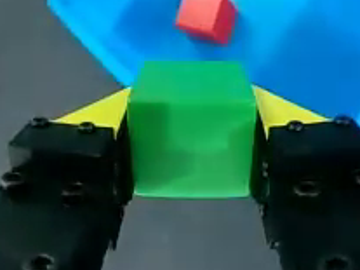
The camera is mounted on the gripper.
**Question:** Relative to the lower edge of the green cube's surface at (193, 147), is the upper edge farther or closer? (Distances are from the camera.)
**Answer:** Closer

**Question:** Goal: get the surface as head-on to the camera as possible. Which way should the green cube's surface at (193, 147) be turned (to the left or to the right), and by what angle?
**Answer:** Turn it 2° right

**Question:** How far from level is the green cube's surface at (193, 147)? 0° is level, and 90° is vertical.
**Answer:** 36°

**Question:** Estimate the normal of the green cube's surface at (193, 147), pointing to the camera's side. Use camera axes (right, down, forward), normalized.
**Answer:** (-0.07, 0.44, -0.90)

